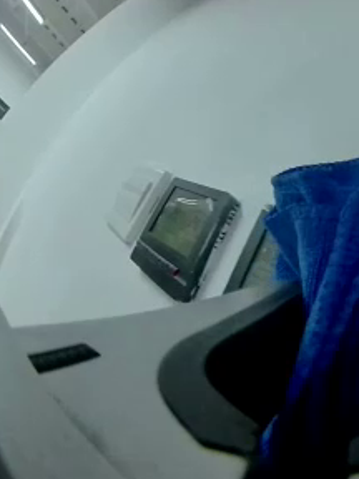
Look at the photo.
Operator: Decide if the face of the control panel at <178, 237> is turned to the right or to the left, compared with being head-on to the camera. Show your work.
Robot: Normal (right, down, forward): [-0.74, -0.34, -0.58]
Result: left
